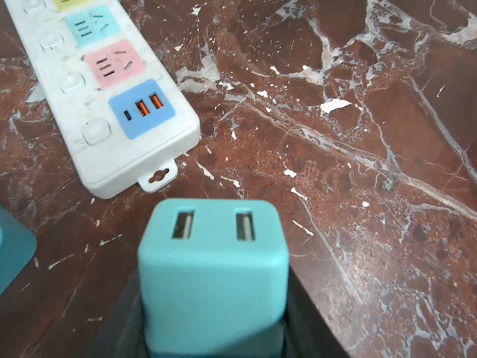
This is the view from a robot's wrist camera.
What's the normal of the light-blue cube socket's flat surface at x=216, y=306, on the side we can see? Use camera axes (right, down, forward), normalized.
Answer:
(0.04, 0.41, -0.91)
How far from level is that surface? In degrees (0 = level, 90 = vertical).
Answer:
42 degrees.
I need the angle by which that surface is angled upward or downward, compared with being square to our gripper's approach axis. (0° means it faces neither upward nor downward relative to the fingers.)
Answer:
13 degrees up.
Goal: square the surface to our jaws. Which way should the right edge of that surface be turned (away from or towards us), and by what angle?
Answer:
Turn it 2 degrees away from us.
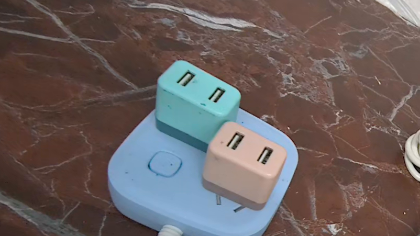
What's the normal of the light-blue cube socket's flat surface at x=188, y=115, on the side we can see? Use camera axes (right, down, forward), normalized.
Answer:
(-0.49, 0.63, -0.60)
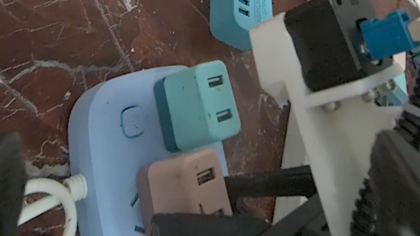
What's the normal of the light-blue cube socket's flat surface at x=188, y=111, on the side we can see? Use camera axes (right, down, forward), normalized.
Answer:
(-0.63, 0.20, -0.75)
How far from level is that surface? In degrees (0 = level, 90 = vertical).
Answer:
84 degrees.
